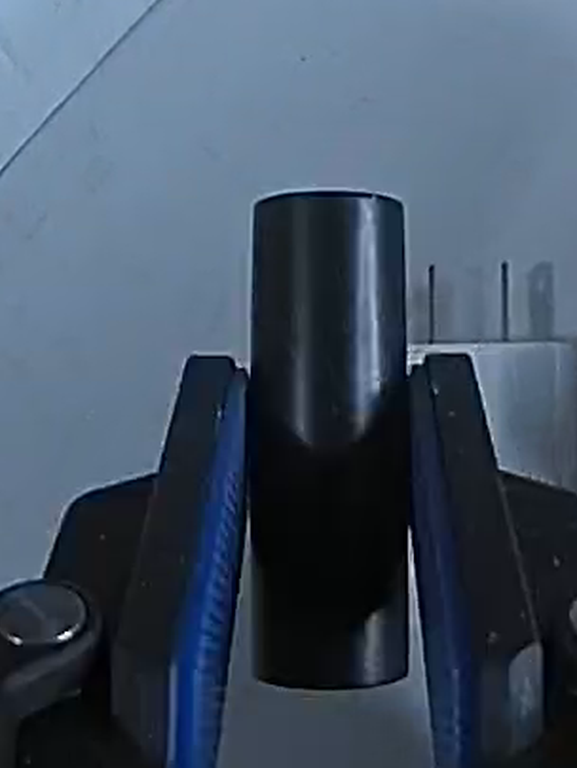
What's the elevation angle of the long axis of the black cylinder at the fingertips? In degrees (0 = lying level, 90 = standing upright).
9°

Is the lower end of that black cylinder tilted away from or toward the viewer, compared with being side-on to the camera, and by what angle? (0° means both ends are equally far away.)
0°

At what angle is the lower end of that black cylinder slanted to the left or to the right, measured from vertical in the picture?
0°

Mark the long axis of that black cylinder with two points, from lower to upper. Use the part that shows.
(x=329, y=689) and (x=332, y=190)

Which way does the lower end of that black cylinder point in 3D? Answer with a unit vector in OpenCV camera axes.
[-0.01, 1.00, -0.04]

